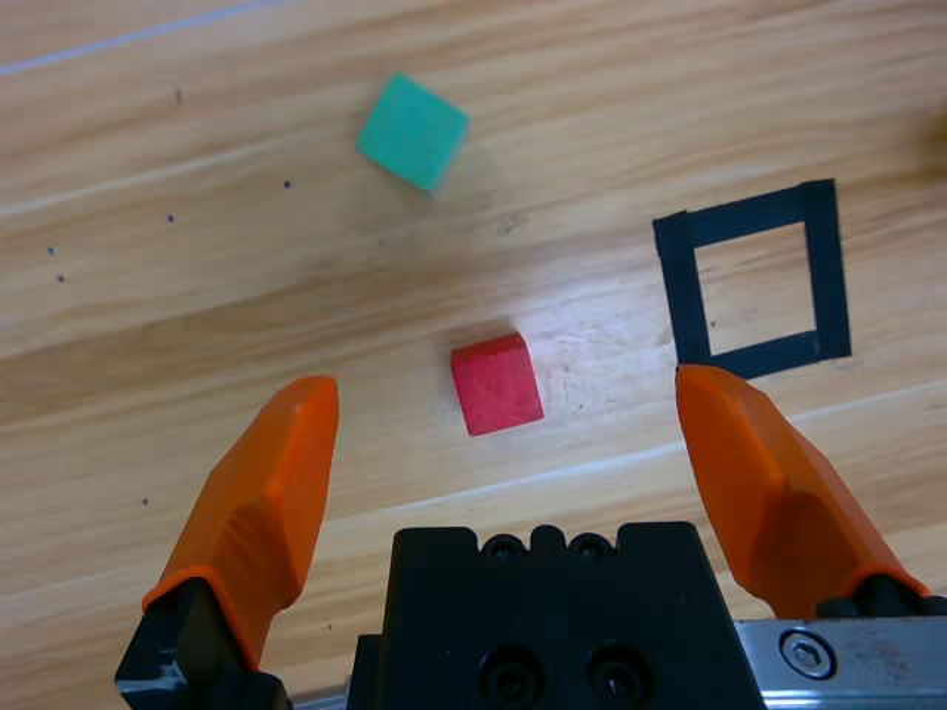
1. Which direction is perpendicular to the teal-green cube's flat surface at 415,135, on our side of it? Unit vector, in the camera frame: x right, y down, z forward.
x=0.02, y=0.18, z=-0.98
